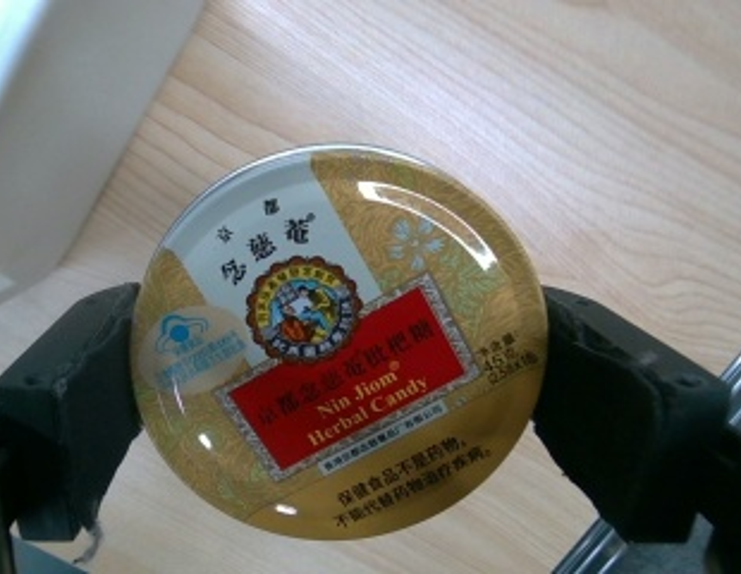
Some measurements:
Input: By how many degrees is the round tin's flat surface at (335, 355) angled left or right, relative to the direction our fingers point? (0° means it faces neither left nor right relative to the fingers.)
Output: 0°
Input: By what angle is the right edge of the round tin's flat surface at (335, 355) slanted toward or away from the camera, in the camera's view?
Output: away from the camera by 6°
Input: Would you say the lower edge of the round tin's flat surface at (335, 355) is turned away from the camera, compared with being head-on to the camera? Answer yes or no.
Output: yes
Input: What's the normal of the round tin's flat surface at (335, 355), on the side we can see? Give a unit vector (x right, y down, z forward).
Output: (0.16, 0.21, -0.96)
